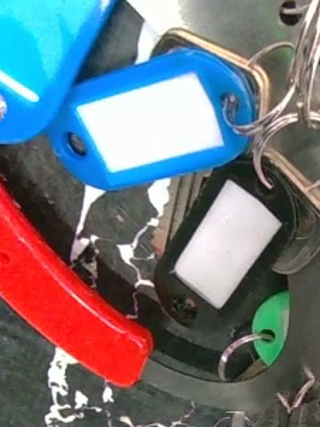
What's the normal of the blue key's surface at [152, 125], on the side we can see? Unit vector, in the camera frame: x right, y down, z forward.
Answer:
[-0.40, 0.37, -0.84]
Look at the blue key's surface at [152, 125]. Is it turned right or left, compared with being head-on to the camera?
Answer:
Left.
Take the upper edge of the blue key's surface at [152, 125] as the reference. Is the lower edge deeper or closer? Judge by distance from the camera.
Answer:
Deeper.
